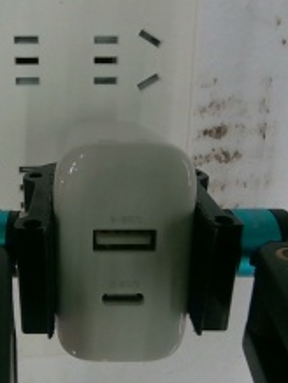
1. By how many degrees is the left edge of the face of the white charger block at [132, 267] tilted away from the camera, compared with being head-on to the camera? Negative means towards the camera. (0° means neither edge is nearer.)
-11
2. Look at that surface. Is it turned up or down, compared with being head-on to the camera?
down
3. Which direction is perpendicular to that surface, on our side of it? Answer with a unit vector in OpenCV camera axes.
[0.21, 0.24, -0.95]
